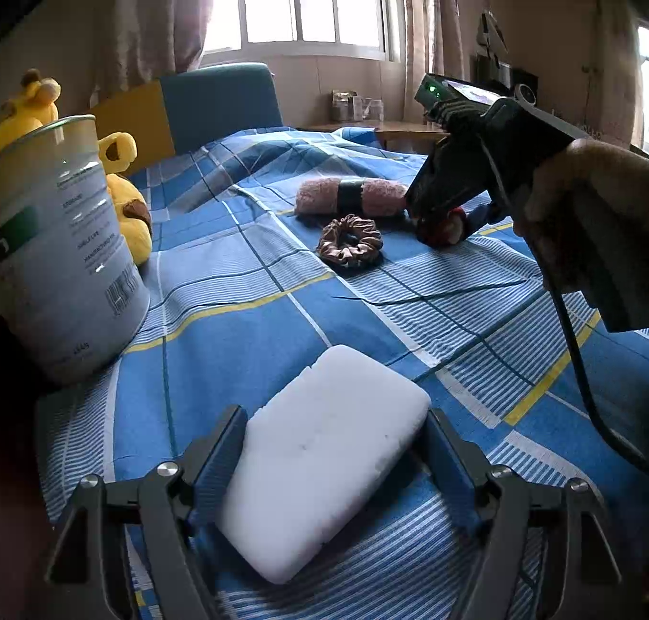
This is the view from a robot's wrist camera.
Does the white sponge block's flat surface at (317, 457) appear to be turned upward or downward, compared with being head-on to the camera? Up
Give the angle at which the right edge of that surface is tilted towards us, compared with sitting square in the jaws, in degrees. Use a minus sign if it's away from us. 5
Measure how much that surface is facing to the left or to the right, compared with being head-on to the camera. 7 deg left
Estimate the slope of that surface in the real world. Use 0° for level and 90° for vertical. 2 deg
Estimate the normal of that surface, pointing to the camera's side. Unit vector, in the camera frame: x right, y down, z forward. [-0.09, -0.76, -0.65]
